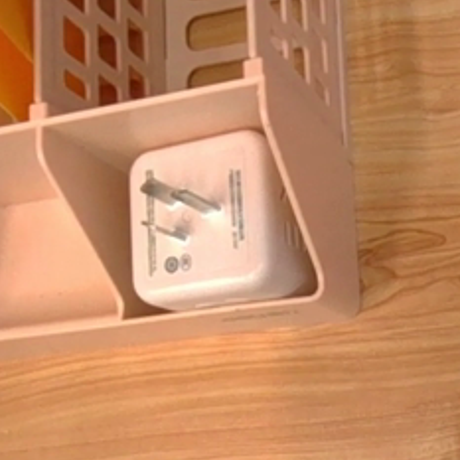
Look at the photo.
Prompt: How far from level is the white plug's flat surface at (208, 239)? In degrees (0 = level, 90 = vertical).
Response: 4°.

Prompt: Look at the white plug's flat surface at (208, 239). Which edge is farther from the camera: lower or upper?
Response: Upper.

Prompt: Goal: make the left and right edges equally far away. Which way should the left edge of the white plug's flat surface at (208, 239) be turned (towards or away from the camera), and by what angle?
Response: Turn it towards the camera by 31°.

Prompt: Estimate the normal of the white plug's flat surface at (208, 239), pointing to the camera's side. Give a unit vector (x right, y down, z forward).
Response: x=-0.49, y=-0.20, z=-0.85

